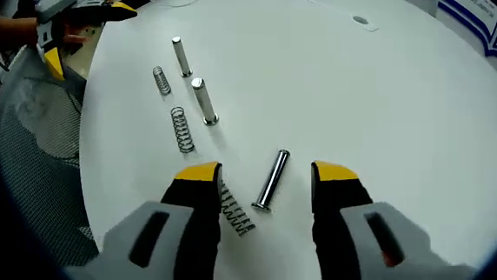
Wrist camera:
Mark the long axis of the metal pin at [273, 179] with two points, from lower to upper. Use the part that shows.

[260, 208] and [285, 150]

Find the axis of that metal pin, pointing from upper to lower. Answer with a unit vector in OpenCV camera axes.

x=-0.43, y=0.79, z=-0.44

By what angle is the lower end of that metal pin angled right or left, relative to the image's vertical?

23 degrees left

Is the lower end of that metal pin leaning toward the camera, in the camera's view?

Yes

